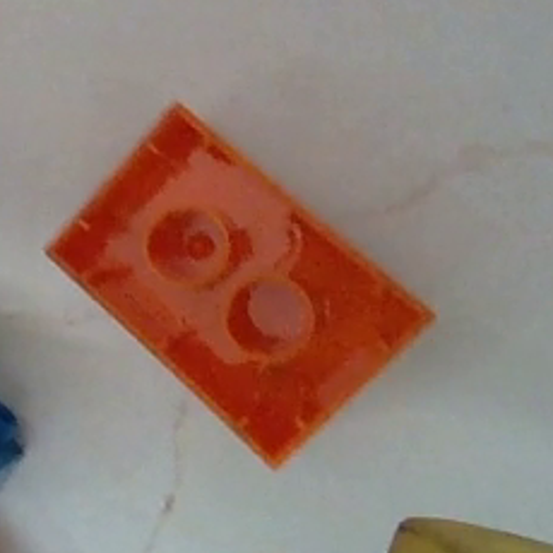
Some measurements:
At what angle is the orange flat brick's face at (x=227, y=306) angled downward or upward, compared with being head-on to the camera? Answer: 0 deg.
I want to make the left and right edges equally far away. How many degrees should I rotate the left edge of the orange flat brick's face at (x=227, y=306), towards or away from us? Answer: Turn it towards us by 5 deg.
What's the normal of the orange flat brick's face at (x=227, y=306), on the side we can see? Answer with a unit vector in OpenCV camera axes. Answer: x=-0.04, y=-0.02, z=-1.00
